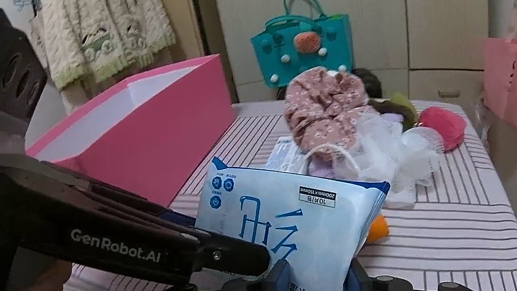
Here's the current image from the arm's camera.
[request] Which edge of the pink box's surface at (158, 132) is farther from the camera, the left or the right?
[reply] the right edge
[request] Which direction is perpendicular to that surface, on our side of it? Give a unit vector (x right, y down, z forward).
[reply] x=0.93, y=-0.03, z=-0.38
